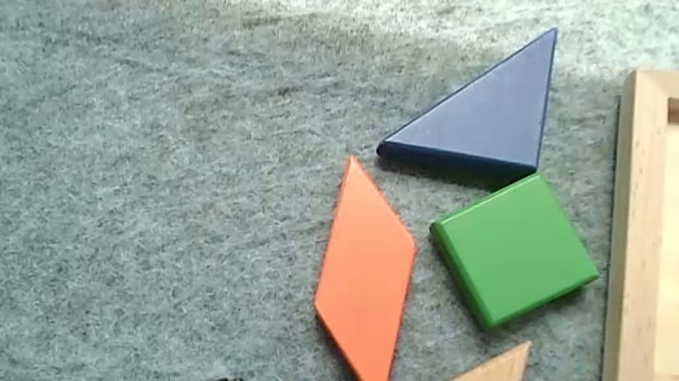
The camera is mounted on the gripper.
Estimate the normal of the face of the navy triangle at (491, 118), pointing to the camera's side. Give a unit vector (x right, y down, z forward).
[0.05, -0.35, -0.94]
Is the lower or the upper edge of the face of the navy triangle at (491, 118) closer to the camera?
The lower edge.
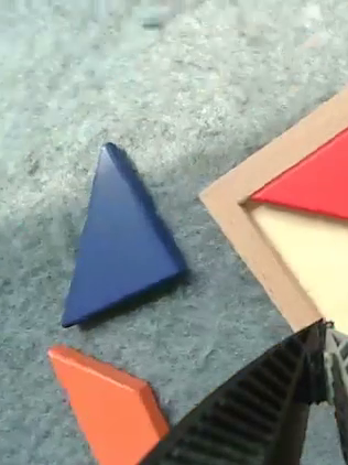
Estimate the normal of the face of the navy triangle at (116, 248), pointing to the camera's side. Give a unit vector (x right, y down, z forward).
[-0.37, 0.09, -0.93]
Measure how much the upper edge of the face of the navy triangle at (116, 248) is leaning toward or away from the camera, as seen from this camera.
Toward the camera by 8 deg.
